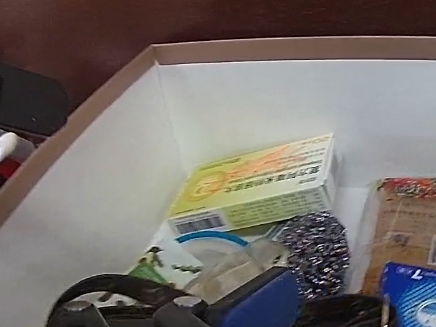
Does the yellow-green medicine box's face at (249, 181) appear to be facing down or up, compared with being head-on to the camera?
Up.
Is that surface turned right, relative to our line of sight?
Nope.
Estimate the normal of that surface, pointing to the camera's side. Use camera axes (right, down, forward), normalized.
[-0.43, -0.80, -0.41]
